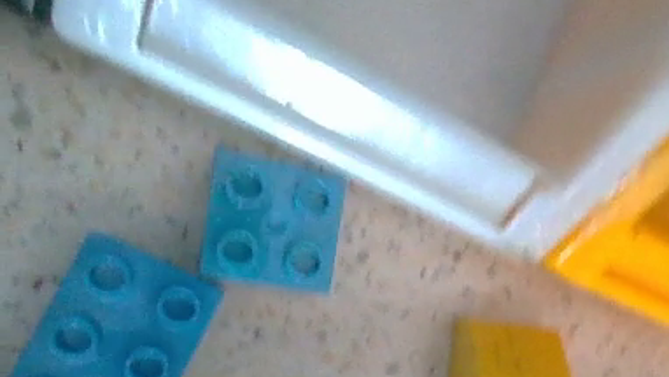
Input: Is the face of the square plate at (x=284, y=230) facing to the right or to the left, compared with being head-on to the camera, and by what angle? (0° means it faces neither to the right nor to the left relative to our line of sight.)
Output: to the right by 6 degrees
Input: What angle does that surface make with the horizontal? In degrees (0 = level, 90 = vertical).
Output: 1 degree
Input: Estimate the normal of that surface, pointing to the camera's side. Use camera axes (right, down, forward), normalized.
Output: x=0.17, y=-0.05, z=-0.98
